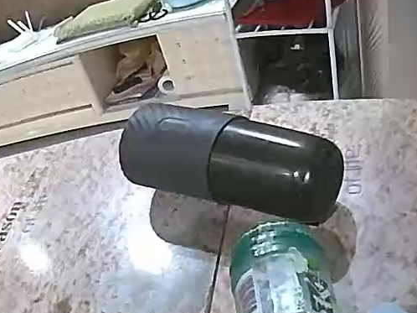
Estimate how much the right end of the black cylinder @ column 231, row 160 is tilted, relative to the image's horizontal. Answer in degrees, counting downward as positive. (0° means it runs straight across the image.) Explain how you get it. Ends: right column 339, row 190; left column 121, row 136
Result: 14
